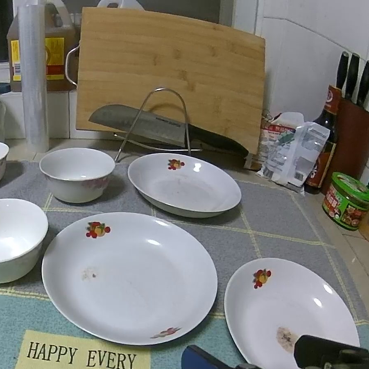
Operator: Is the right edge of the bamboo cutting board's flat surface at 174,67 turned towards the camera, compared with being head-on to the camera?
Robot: No
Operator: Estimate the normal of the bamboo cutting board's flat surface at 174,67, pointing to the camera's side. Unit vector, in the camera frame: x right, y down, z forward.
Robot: [0.21, 0.19, -0.96]
